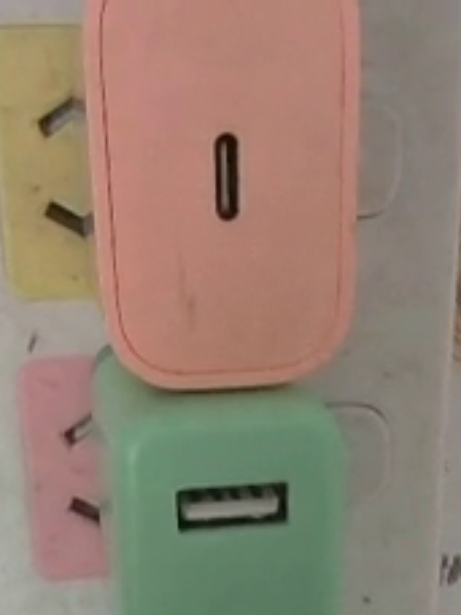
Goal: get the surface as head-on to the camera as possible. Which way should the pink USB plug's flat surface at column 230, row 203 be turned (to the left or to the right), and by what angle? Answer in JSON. {"turn": "left", "degrees": 7}
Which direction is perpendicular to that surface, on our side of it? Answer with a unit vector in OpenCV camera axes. [0.13, 0.14, -0.98]
